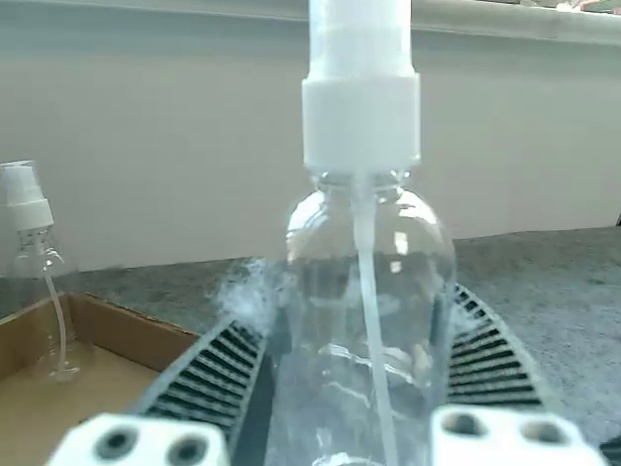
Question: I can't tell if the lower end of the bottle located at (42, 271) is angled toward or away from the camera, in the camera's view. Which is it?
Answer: away

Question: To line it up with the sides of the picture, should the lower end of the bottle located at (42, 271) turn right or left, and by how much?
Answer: turn it 11° left

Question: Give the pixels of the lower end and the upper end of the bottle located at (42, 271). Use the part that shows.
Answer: (65, 380) and (20, 161)

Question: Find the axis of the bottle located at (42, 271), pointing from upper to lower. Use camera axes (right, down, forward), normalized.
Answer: (-0.03, 0.93, 0.37)

